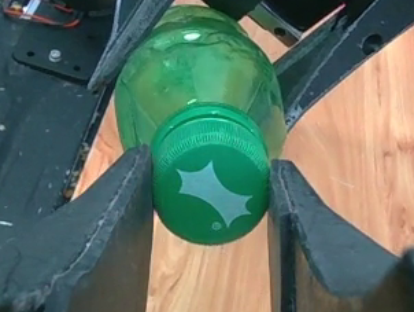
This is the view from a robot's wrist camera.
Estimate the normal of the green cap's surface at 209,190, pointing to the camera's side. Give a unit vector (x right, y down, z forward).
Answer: [-0.01, 0.34, -0.94]
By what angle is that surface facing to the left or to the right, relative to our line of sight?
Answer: 0 degrees.
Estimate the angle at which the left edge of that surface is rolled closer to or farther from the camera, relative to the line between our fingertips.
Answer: Closer by 3 degrees.
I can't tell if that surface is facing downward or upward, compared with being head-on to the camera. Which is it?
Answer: Down.
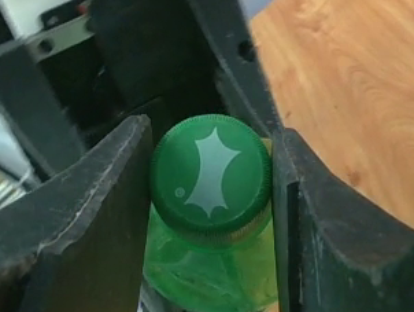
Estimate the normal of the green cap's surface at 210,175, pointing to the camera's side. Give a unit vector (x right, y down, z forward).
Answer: [-0.15, -0.20, -0.97]
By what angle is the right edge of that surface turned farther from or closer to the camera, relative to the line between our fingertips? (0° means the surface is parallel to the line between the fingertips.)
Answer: Closer by 5 degrees.
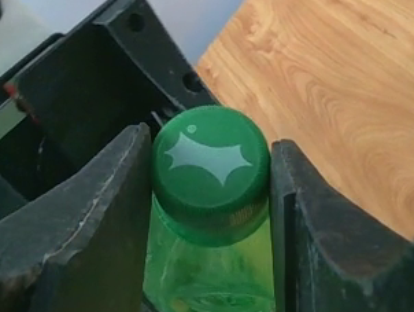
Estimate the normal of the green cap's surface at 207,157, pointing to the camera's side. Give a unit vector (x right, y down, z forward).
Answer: [-0.14, -0.38, -0.92]
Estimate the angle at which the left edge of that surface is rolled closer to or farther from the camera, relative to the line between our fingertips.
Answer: Farther by 4 degrees.
